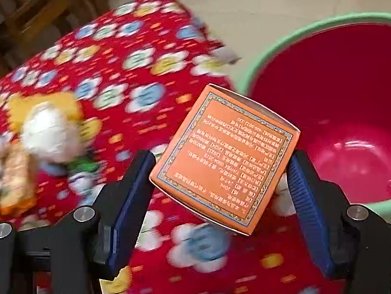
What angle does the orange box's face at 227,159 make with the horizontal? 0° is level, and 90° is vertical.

26°

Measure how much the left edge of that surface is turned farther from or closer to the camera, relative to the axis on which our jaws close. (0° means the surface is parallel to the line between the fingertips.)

6° closer to the camera

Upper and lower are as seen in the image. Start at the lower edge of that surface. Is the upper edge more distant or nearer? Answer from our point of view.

more distant

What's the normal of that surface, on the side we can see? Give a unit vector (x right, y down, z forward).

[0.03, -0.34, -0.94]

